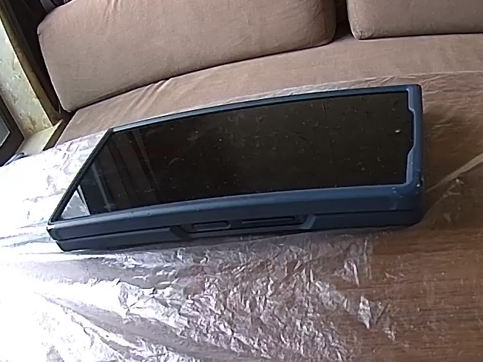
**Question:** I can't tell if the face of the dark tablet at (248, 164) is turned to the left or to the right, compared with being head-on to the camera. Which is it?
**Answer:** to the left

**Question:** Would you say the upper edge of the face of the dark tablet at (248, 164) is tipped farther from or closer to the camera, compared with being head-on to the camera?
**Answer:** farther from the camera

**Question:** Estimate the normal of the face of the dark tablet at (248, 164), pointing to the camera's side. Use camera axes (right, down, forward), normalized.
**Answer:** [-0.33, -0.73, -0.61]

